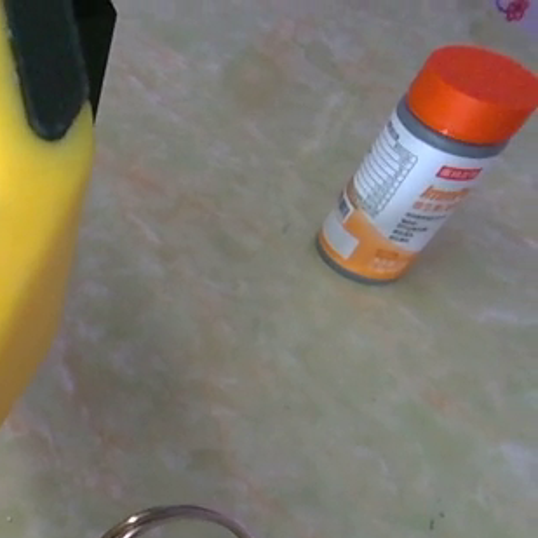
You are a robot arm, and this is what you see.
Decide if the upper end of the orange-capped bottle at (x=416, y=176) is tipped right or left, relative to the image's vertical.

Right.

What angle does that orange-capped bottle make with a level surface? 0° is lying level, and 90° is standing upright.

88 degrees.

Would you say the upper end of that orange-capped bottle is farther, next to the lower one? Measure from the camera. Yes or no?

No.

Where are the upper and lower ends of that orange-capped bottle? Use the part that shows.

(x=505, y=55) and (x=344, y=275)

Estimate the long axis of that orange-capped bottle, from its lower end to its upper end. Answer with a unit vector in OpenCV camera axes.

x=0.39, y=-0.72, z=-0.58

